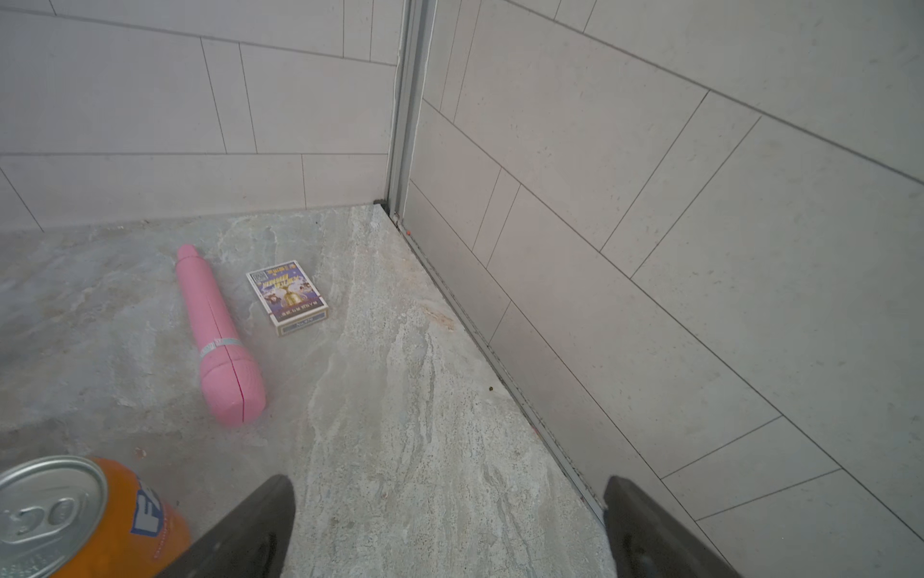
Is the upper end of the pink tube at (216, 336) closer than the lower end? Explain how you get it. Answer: Ends: upper (184, 245); lower (247, 422)
Axis, lower to upper (right, down, forward): [-0.64, -0.57, 0.52]
Result: no
